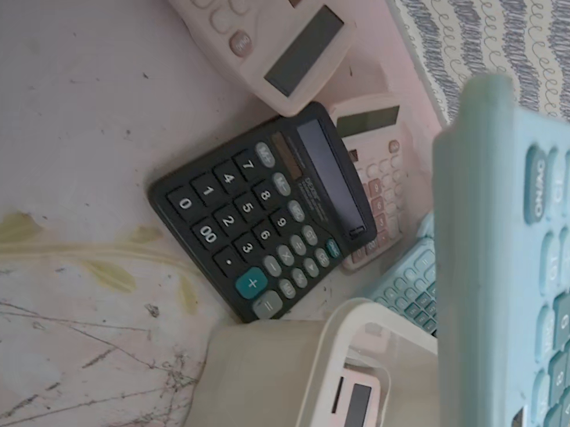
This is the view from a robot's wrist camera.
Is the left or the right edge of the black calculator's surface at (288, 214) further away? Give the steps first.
Normal (right, down, forward): [0.54, 0.00, -0.84]
Result: right
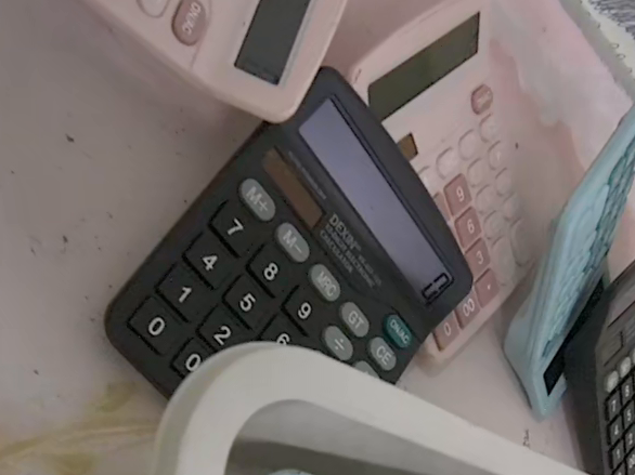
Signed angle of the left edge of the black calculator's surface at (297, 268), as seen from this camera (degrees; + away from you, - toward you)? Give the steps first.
Normal (right, down, forward): [0.53, -0.15, -0.84]
Result: -30
